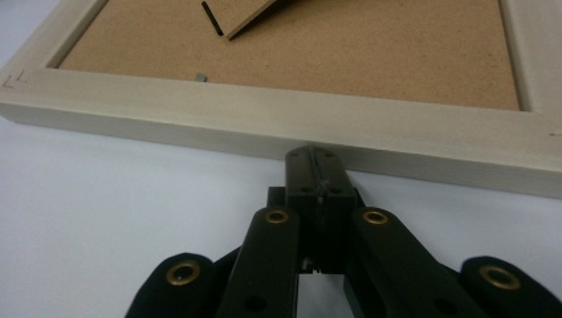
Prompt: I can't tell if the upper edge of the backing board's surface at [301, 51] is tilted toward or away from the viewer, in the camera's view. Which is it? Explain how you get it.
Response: Normal (right, down, forward): (-0.09, -0.46, -0.88)
Result: Away from the viewer.

